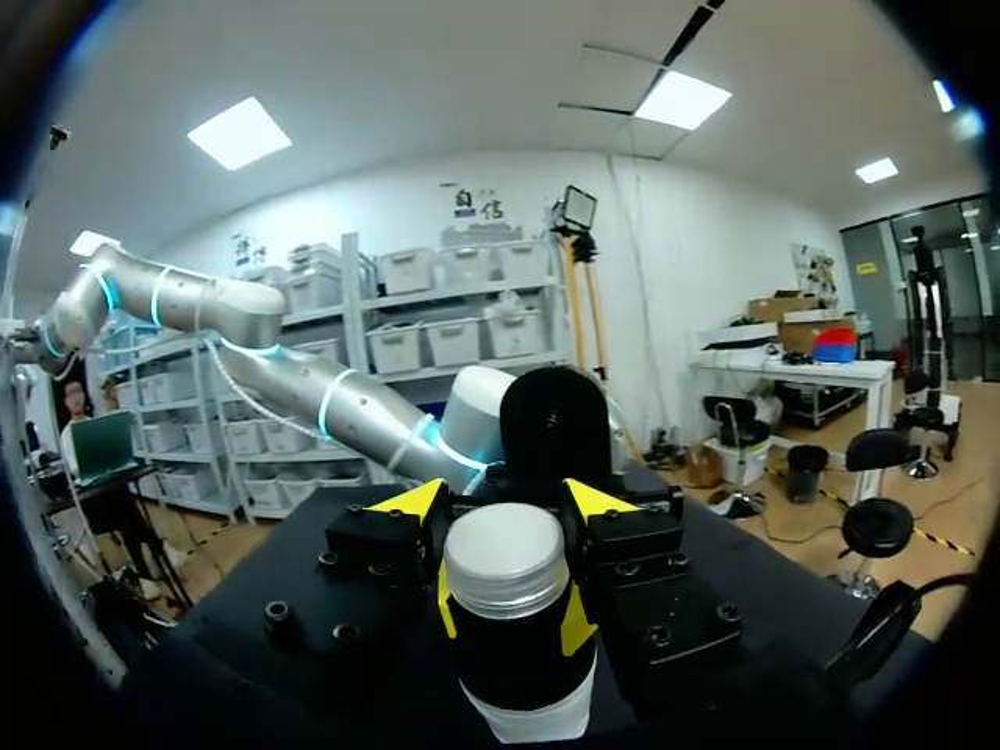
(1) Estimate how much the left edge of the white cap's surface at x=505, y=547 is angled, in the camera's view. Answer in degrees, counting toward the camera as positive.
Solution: -7
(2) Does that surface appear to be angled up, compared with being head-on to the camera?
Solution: Yes
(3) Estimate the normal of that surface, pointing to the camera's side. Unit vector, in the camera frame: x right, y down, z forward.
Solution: x=-0.10, y=-0.91, z=-0.41
